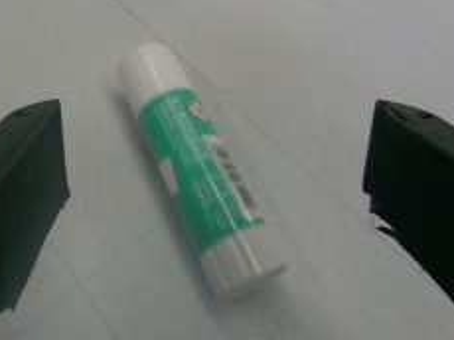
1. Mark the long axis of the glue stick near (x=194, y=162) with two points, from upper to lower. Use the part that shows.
(x=140, y=46) and (x=251, y=287)
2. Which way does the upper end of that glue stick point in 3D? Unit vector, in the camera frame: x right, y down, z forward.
(-0.42, -0.85, 0.33)
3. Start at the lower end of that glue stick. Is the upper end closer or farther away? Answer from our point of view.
Farther away
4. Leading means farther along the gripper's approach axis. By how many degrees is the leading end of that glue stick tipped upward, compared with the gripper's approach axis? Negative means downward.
39
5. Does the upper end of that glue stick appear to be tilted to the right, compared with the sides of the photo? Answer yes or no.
No
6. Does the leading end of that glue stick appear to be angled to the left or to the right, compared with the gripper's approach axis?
Left
